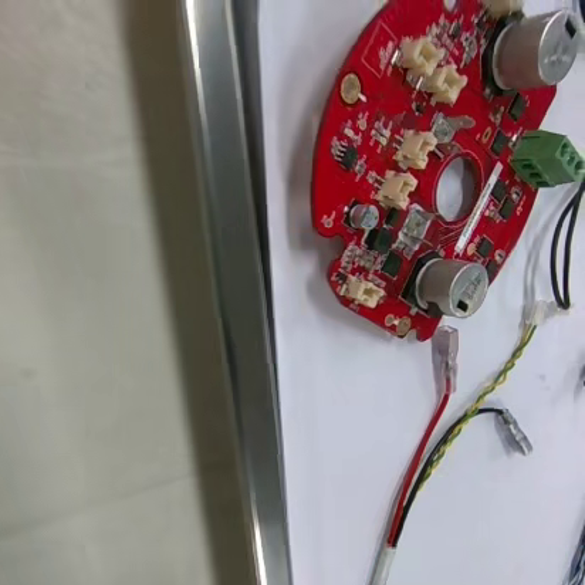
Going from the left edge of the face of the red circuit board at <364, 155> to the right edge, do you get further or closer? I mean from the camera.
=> further
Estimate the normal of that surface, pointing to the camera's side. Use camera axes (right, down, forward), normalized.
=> (0.47, 0.13, -0.87)
